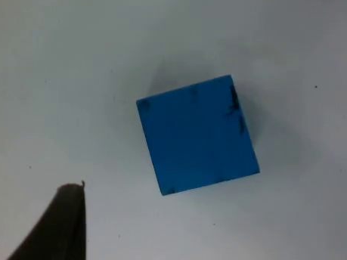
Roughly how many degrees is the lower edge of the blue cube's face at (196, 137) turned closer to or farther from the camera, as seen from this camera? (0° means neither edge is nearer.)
farther by 1°
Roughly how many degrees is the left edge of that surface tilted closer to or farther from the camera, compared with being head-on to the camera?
0°
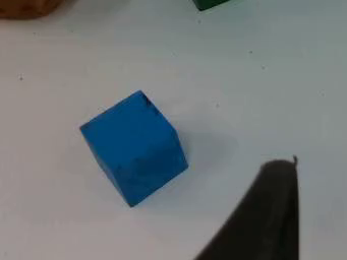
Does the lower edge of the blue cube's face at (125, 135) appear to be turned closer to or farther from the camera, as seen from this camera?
closer
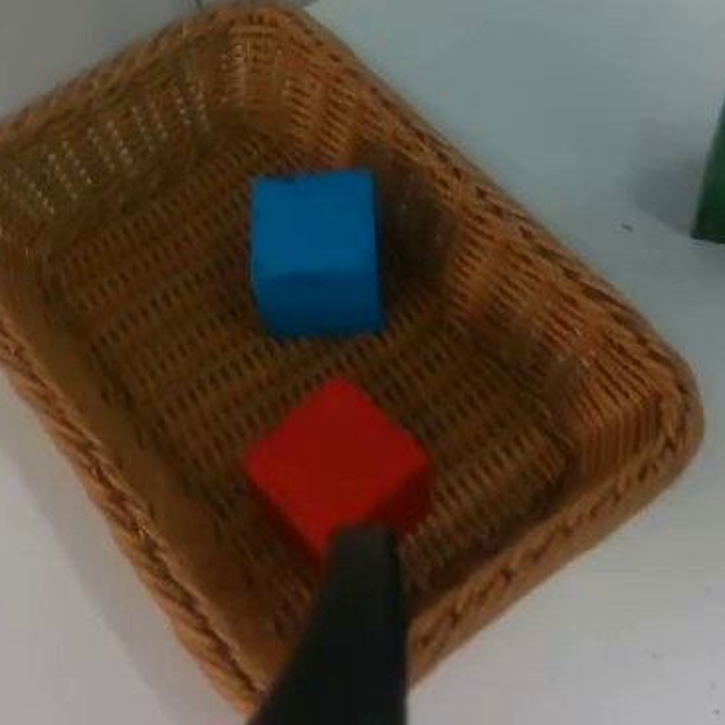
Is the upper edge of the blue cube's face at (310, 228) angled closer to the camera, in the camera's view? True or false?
false
